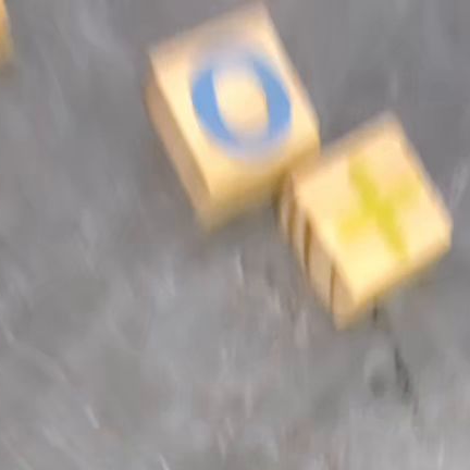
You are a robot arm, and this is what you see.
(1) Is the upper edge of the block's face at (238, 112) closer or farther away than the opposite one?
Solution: Farther away.
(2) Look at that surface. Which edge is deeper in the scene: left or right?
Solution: The right edge.
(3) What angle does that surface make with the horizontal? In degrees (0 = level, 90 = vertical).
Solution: 1°.
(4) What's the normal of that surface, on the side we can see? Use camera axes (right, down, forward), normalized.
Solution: x=0.20, y=-0.47, z=-0.86
